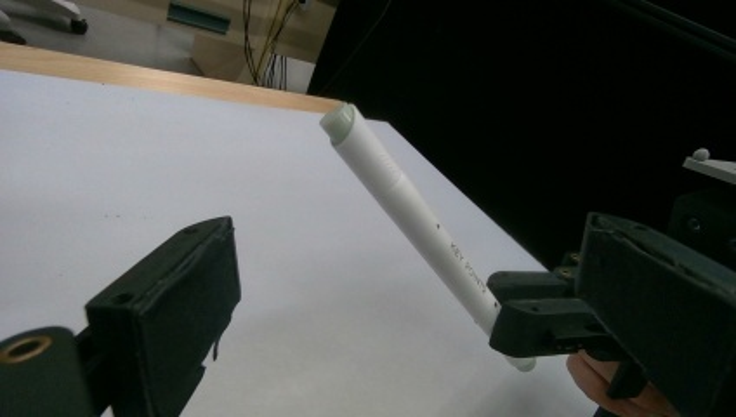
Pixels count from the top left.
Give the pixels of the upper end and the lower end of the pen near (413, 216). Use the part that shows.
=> (330, 110) and (500, 328)
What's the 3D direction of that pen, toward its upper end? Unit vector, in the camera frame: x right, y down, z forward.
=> x=-0.58, y=-0.68, z=-0.45
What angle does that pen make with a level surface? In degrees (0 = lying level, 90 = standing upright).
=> 28 deg
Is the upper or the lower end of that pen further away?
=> Lower
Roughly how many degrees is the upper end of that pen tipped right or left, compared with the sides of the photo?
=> 38 deg left
